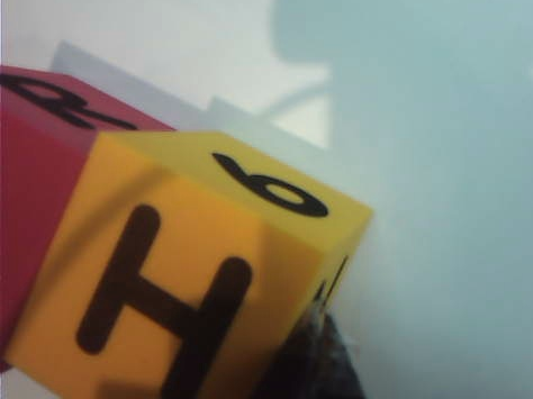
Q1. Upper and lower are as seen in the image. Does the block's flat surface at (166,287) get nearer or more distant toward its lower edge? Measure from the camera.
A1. more distant

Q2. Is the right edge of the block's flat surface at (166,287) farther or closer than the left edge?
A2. closer

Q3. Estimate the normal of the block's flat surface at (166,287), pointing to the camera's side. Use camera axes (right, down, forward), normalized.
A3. [-0.34, 0.11, -0.93]

